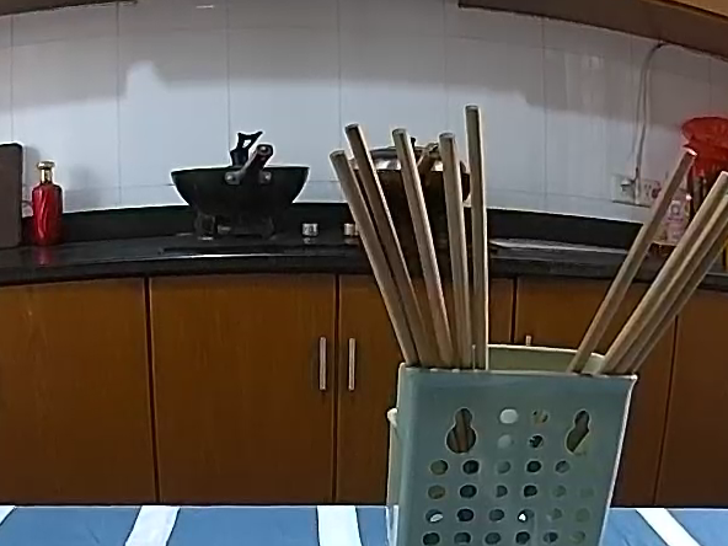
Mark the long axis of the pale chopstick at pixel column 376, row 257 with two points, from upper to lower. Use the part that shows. column 336, row 149 and column 414, row 365
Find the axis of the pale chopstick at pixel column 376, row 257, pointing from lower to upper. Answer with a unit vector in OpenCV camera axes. [-0.31, -0.86, -0.40]
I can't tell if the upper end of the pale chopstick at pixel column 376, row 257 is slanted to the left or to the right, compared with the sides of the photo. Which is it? left
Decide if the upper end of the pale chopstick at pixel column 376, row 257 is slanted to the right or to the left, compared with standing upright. left
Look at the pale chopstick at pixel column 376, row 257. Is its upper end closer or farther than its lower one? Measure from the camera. closer
